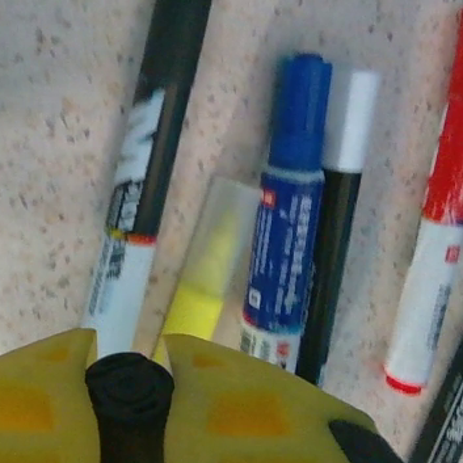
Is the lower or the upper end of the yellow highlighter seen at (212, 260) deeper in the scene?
Lower
